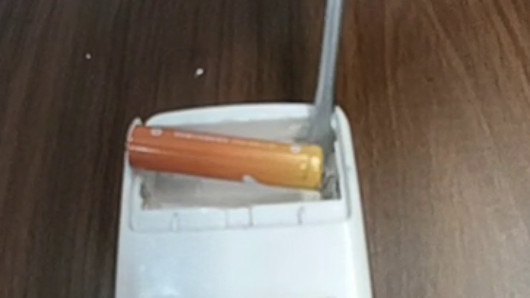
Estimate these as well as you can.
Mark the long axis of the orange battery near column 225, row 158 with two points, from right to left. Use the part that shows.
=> column 323, row 170 and column 127, row 145
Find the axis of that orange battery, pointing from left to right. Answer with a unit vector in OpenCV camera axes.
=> (0.99, 0.12, -0.04)
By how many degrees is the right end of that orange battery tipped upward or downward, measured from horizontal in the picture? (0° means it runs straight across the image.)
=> Down by 7 degrees.
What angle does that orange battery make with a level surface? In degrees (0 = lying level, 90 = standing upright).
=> 9 degrees.
